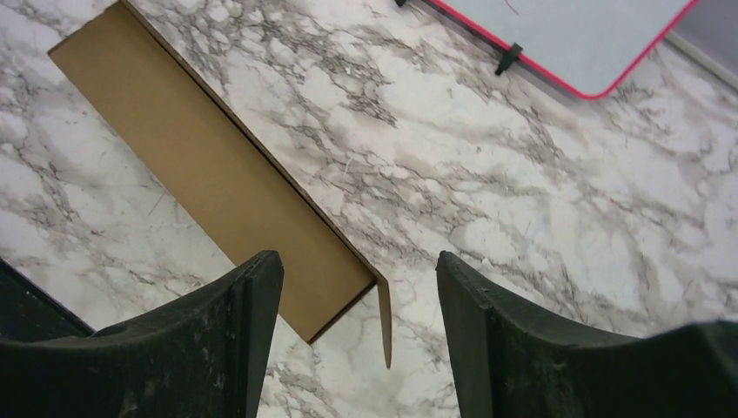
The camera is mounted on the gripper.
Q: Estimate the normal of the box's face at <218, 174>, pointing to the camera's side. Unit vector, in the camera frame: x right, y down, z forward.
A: [0.04, -0.12, -0.99]
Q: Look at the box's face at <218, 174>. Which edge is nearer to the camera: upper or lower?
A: Lower.
